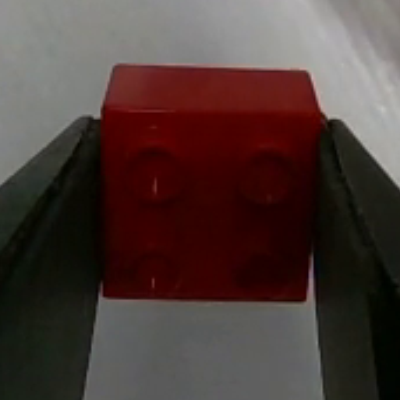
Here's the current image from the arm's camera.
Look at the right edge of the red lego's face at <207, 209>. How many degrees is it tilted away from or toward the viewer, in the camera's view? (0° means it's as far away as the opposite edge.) Away from the viewer by 1 degree.
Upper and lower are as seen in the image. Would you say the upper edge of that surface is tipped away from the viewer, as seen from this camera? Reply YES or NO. NO
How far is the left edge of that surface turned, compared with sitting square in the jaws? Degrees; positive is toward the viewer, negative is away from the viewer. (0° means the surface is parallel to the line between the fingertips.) 4
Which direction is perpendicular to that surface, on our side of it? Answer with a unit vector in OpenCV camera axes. [0.01, 0.37, -0.93]
